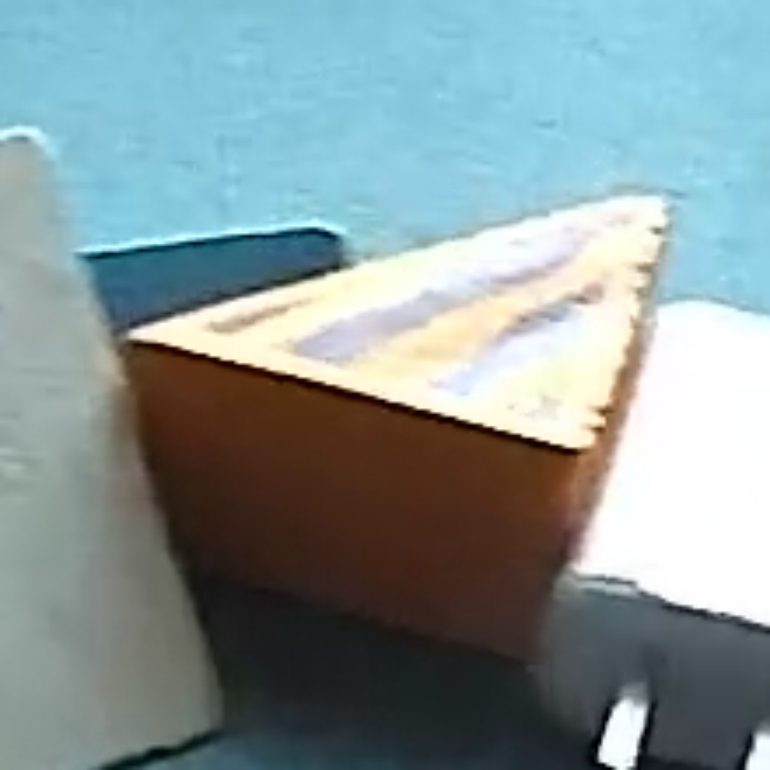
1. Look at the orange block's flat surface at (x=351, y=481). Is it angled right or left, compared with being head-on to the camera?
Left
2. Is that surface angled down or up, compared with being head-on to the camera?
Down
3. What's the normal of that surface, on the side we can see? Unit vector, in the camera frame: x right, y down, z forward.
x=-0.26, y=0.54, z=-0.80
